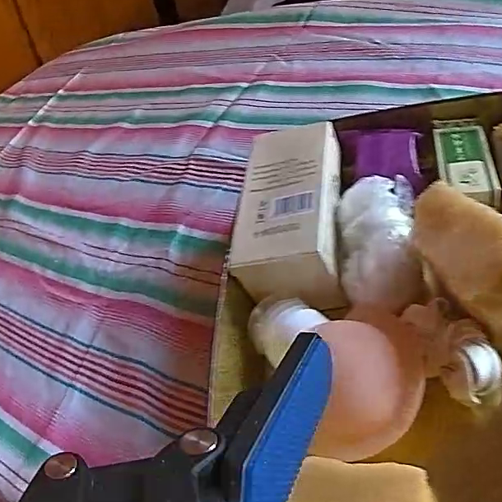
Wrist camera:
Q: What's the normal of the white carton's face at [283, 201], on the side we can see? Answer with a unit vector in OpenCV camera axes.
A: [-0.42, -0.56, -0.71]
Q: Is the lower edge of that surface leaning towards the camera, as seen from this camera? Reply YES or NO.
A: YES
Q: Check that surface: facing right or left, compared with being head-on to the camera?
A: Left.
